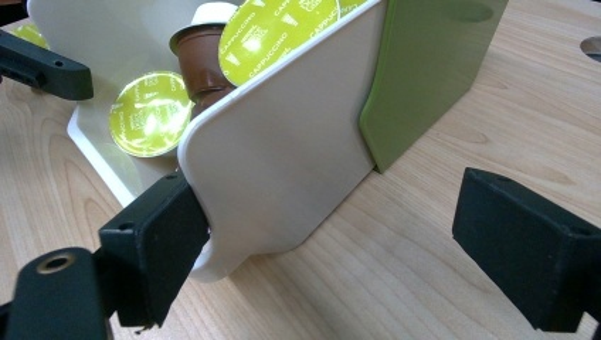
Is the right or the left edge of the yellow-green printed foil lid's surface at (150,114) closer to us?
The right edge.

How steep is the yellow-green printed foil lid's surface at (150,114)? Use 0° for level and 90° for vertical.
22 deg.

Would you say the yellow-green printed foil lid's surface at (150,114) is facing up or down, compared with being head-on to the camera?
Up.

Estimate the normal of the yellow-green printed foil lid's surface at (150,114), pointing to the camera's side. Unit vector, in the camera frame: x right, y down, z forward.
(-0.15, -0.28, -0.95)

